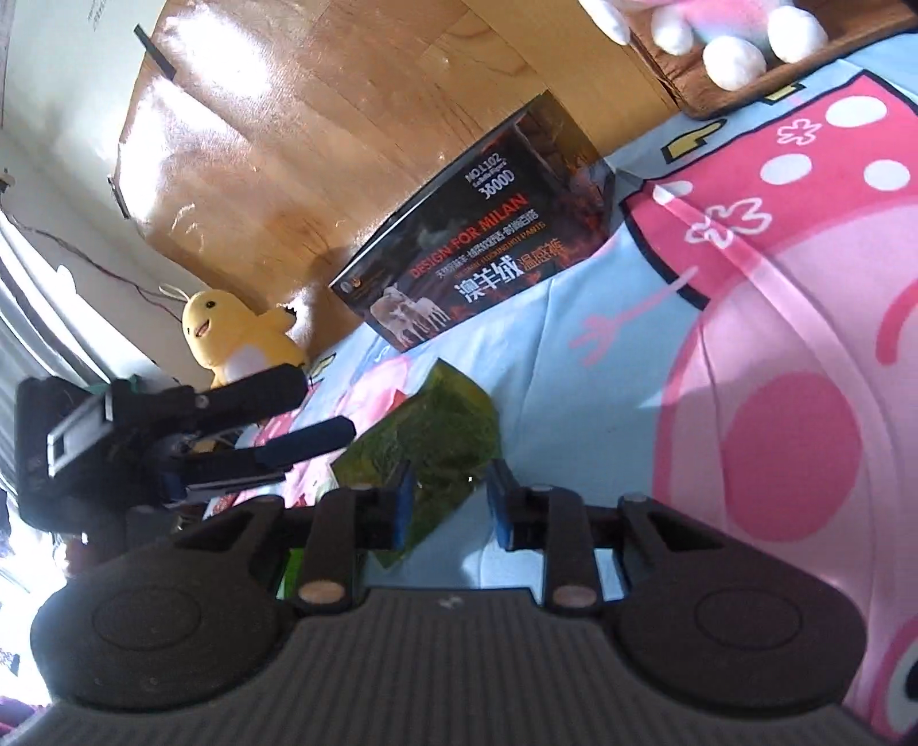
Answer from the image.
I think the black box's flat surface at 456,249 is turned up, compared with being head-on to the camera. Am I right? no
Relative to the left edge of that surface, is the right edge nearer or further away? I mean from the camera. nearer
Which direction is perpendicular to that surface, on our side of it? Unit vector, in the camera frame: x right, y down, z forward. x=-0.34, y=0.72, z=-0.60
